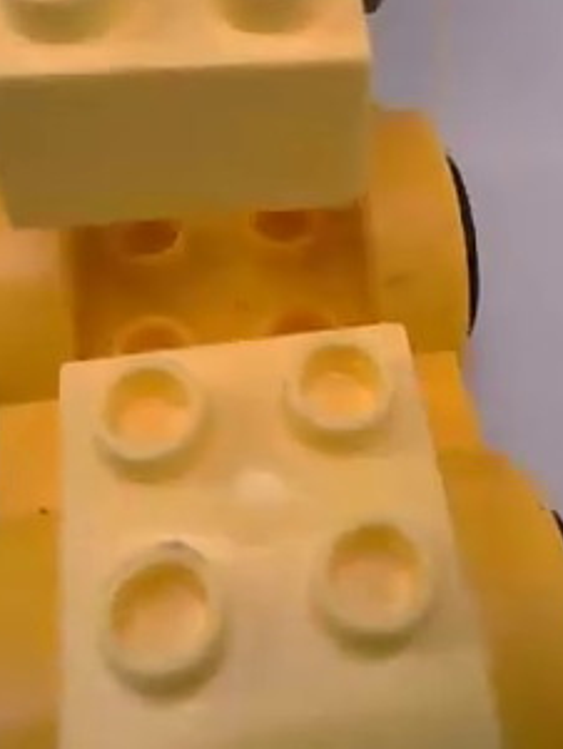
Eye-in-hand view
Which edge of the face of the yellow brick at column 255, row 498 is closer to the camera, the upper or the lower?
Lower.

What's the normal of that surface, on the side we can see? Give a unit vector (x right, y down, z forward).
x=-0.02, y=-0.49, z=-0.87

